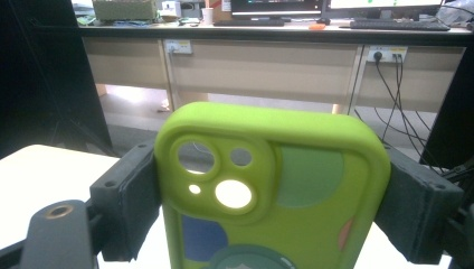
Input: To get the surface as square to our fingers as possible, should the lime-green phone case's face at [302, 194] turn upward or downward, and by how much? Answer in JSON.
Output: {"turn": "up", "degrees": 3}
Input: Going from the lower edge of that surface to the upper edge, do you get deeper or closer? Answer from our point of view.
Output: closer
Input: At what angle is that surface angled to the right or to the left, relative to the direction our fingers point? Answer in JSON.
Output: {"direction": "left", "degrees": 7}
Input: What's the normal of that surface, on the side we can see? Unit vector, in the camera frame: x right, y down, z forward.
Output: (-0.11, 0.35, -0.93)
